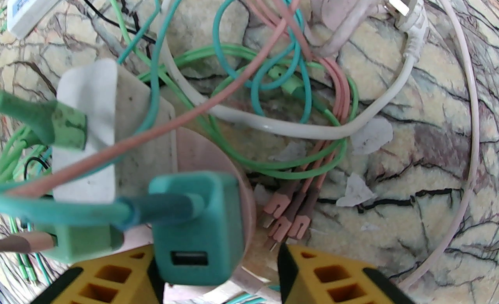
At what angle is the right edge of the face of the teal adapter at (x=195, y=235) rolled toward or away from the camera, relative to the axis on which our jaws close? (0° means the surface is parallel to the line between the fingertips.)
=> toward by 2°
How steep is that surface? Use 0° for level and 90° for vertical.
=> 9°
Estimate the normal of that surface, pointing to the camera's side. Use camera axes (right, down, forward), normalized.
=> (0.06, -0.08, -1.00)
